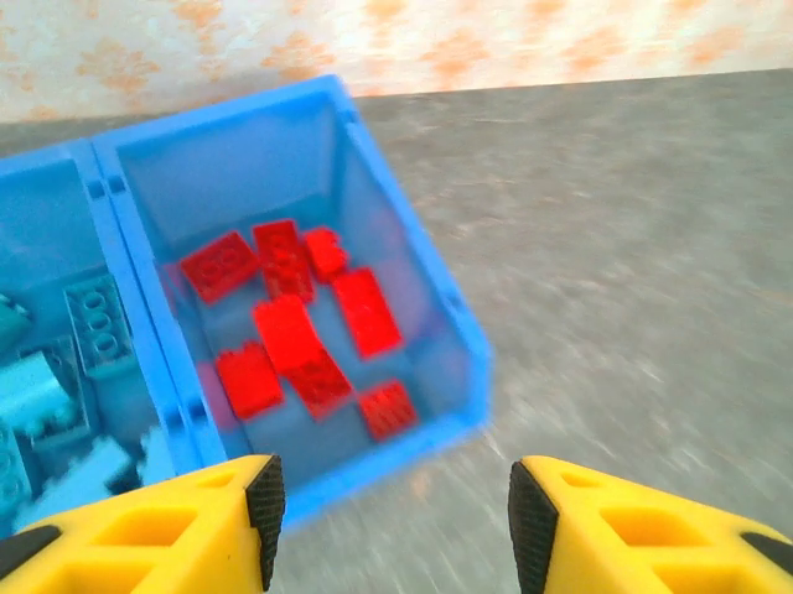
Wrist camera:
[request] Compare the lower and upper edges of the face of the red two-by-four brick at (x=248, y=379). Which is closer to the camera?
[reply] lower
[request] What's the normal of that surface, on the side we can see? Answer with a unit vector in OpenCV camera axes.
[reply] (0.15, -0.37, -0.92)
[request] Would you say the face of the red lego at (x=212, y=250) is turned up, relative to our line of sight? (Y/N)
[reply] Y
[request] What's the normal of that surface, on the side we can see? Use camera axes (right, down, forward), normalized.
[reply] (0.17, -0.30, -0.94)
